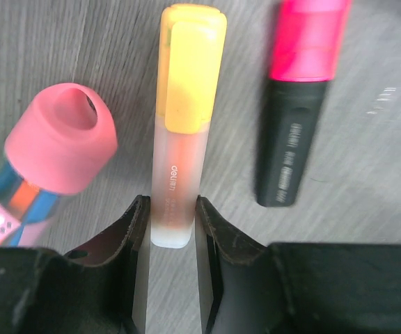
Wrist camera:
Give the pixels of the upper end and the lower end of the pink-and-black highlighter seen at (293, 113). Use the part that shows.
(318, 0) and (271, 207)
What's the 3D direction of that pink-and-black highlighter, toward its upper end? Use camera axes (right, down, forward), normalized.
[0.04, -0.85, -0.52]
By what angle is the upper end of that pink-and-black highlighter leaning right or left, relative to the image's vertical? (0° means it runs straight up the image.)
right by 13°
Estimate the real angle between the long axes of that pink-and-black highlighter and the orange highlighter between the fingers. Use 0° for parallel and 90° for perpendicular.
5°
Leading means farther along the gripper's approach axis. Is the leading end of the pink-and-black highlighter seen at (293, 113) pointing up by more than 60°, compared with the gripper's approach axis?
yes
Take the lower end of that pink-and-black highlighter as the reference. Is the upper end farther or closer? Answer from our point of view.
closer
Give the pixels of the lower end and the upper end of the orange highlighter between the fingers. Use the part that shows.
(170, 247) and (195, 4)
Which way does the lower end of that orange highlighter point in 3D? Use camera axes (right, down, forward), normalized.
[-0.13, 0.85, 0.52]
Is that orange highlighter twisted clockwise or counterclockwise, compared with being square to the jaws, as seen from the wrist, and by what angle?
clockwise by 5°
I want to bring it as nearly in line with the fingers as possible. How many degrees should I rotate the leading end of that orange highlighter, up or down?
turn it down by 72°
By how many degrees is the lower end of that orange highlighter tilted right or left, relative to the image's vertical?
left by 6°
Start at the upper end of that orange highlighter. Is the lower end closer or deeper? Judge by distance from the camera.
deeper
